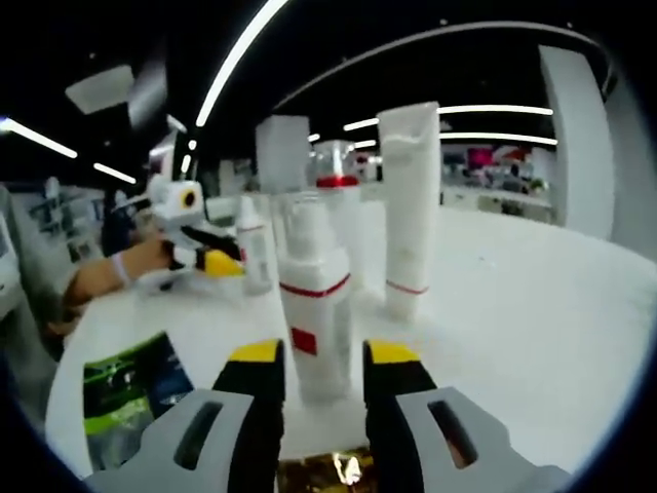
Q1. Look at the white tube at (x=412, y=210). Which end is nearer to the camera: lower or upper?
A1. Upper

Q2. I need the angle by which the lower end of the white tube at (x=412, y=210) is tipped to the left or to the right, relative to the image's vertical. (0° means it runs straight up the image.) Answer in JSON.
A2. {"direction": "left", "degrees": 1}

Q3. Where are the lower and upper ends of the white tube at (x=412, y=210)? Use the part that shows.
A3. (x=403, y=319) and (x=406, y=102)

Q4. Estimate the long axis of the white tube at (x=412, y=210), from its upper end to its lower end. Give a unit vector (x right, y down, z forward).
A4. [0.04, 0.96, 0.27]

